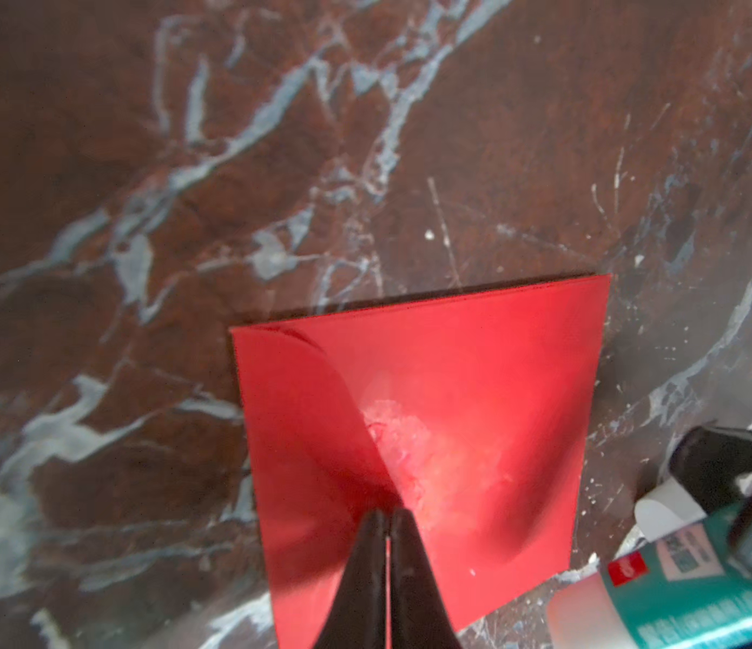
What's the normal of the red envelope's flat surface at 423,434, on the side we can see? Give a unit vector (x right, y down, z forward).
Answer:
(0.39, 0.25, -0.89)
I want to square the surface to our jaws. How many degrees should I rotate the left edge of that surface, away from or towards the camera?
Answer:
turn it 24° away from the camera
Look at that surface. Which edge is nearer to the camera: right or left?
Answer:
left
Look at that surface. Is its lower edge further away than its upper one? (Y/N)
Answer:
Y
